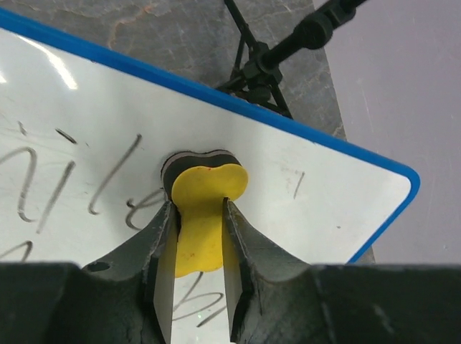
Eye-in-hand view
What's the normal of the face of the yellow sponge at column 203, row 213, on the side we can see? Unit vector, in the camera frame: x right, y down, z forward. (0.39, 0.44, -0.81)
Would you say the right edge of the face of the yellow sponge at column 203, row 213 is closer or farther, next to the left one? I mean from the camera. farther
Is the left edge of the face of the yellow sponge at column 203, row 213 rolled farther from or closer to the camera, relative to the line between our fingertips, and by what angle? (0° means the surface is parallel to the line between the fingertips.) closer by 19°
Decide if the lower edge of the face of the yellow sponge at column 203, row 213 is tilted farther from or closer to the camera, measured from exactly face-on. farther
